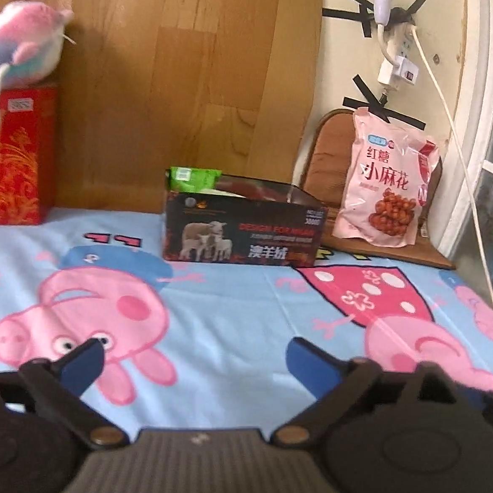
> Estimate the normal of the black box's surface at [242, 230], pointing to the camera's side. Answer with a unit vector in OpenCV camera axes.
x=0.28, y=0.42, z=-0.87
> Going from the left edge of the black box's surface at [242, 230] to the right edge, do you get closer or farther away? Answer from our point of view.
Farther away.
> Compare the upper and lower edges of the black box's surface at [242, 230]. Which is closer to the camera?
Upper.
